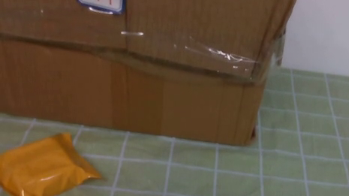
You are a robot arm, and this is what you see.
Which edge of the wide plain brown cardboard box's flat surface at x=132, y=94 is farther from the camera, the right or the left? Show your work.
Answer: Normal (right, down, forward): x=-0.14, y=0.64, z=-0.76
Result: Left.
